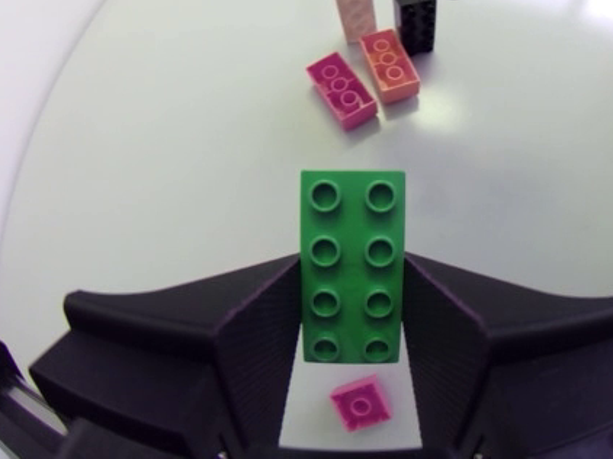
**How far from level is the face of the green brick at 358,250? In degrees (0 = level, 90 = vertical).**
13 degrees

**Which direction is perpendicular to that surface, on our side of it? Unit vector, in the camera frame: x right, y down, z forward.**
(-0.14, 0.00, -0.99)

